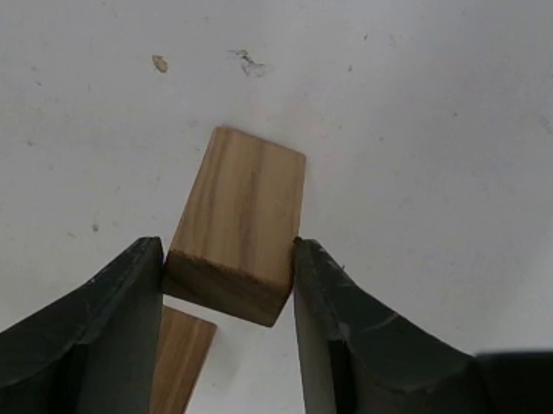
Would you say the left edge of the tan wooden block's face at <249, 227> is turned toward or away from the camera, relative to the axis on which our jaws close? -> toward the camera
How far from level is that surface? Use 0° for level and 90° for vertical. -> 85°
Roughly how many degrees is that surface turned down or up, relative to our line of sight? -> 47° up
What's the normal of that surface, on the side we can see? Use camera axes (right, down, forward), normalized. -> (0.28, -0.73, -0.62)
